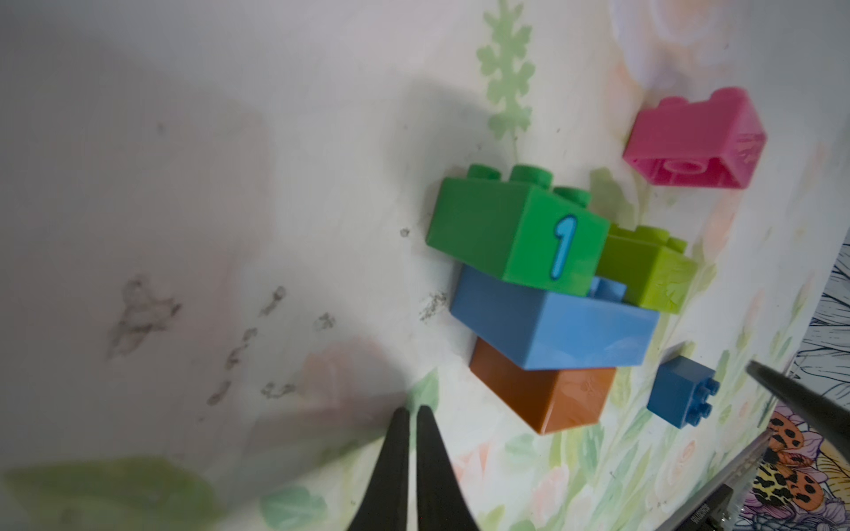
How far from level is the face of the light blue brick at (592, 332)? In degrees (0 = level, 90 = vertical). 1°.
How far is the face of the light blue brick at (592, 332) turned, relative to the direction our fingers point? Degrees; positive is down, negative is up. -11
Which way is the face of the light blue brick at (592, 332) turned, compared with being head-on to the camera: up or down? Down.
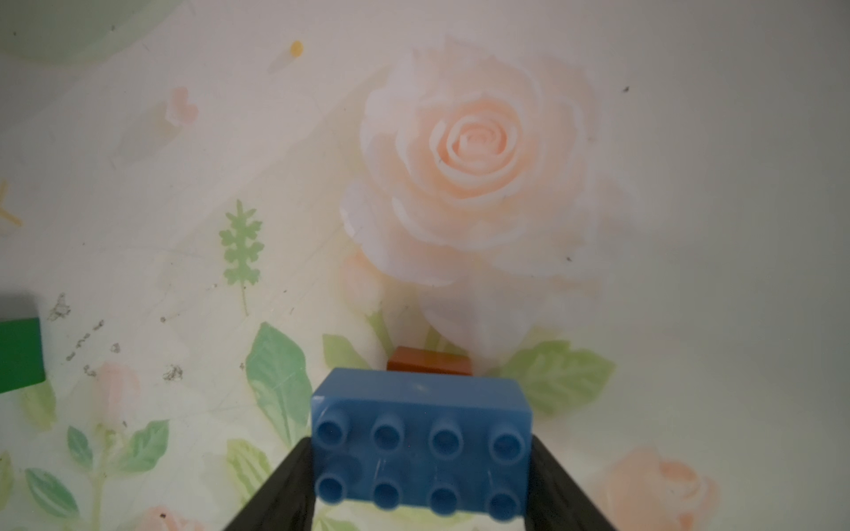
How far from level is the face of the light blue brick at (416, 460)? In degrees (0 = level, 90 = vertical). 5°.
